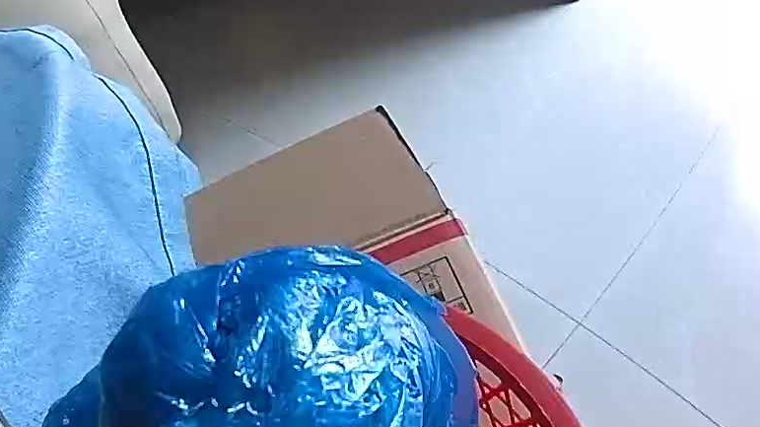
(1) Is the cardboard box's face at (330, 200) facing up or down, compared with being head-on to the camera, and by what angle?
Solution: Up by 39°.
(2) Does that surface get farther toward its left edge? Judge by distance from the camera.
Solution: Yes.
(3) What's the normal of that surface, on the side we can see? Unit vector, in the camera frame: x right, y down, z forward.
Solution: [-0.18, -0.59, -0.79]
